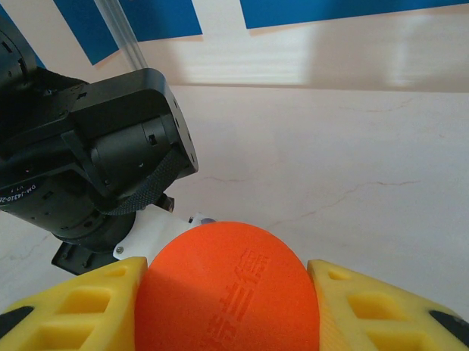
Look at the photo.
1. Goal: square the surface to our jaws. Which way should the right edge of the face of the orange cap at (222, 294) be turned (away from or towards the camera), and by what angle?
Turn it towards the camera by 2 deg
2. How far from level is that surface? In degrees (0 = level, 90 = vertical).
26 deg
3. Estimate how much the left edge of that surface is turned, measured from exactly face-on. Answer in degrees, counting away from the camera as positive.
-1
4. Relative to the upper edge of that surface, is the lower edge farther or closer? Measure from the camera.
Closer
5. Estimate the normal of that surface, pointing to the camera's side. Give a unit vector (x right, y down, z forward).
[0.06, -0.51, -0.86]
